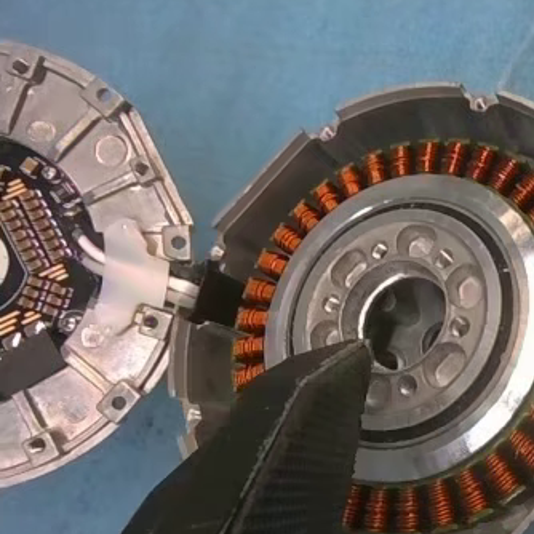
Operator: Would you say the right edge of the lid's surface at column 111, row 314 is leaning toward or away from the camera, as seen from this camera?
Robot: toward the camera
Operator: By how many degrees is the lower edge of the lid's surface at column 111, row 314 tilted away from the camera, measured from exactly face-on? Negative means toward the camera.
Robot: -6
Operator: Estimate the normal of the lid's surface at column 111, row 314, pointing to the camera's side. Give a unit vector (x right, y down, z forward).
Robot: (-0.44, -0.15, -0.89)
